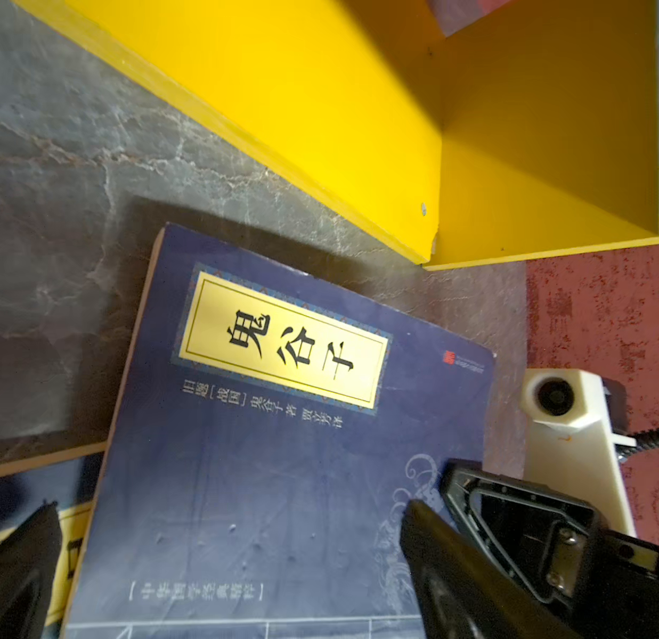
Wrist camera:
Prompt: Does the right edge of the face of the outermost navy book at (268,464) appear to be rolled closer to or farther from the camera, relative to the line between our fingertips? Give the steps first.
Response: Normal (right, down, forward): (0.65, -0.03, -0.76)
Line between the fingertips: (0.96, 0.00, 0.27)
Result: Farther

